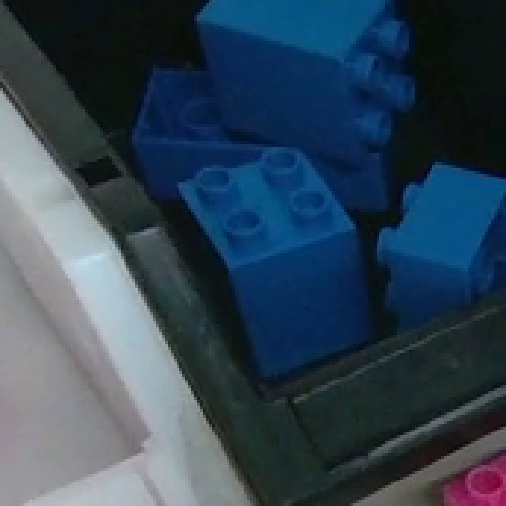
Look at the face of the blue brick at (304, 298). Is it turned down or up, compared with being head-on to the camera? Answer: Down
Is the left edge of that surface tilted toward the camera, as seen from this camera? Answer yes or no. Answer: Yes
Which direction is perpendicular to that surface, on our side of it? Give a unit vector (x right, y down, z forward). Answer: x=0.36, y=0.59, z=-0.73
